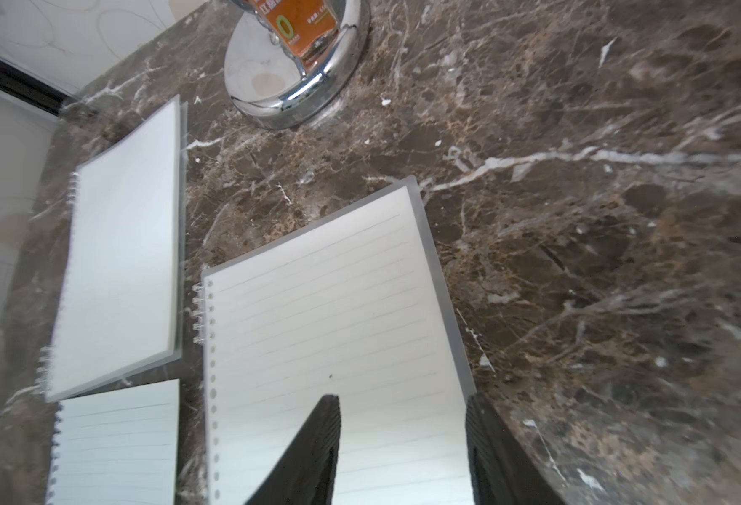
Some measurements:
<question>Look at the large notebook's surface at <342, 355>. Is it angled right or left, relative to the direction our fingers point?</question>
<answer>Left</answer>
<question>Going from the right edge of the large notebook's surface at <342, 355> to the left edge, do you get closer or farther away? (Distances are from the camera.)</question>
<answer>Farther away</answer>
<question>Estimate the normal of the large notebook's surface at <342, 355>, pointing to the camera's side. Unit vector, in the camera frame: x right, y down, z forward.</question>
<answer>x=-0.46, y=-0.23, z=-0.86</answer>
